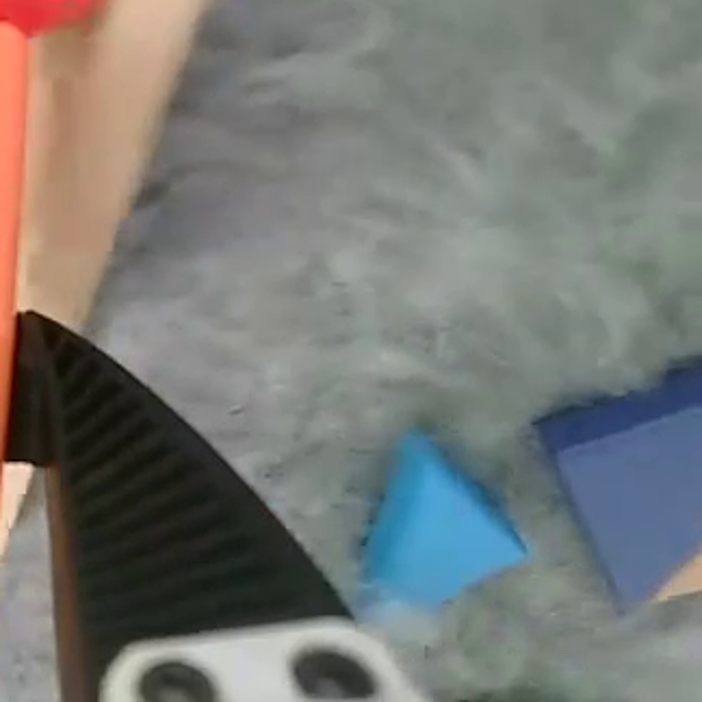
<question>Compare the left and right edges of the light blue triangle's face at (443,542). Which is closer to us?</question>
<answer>Left</answer>
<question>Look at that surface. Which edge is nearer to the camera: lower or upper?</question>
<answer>Upper</answer>
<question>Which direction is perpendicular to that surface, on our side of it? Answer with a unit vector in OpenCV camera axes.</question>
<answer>[0.26, 0.64, -0.72]</answer>
